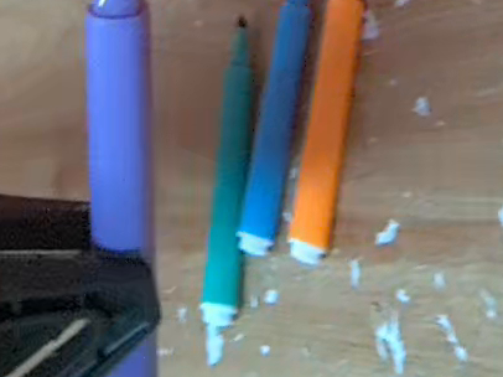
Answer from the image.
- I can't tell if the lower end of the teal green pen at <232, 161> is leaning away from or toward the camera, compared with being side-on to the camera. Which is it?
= Toward.
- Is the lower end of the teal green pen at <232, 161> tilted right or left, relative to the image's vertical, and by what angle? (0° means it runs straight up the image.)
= 5° left.
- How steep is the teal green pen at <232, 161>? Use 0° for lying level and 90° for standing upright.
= 1°.
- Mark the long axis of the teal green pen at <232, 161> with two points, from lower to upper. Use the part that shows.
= <216, 325> and <245, 18>
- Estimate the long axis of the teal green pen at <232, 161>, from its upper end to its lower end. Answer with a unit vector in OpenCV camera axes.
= x=-0.11, y=0.97, z=-0.22
